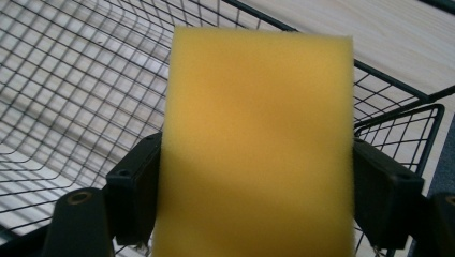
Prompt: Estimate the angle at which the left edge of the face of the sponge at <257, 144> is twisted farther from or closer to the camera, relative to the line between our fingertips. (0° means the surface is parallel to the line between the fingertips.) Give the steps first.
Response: Normal (right, down, forward): x=0.02, y=-0.08, z=-1.00
Line between the fingertips: x=1.00, y=0.01, z=0.01
Result: 1 degree closer

